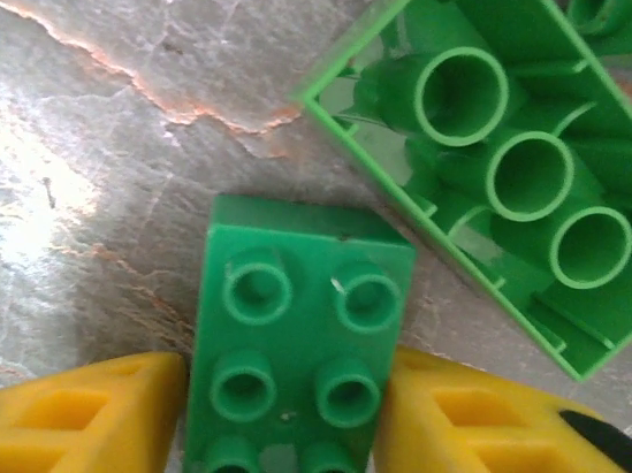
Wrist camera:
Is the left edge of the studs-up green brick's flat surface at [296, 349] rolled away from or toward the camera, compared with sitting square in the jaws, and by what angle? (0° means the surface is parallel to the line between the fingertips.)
Toward the camera by 4°
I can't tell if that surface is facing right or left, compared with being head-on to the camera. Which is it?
Right
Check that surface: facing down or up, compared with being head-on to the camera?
Down
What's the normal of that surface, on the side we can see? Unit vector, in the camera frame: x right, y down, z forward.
x=0.17, y=0.33, z=-0.93
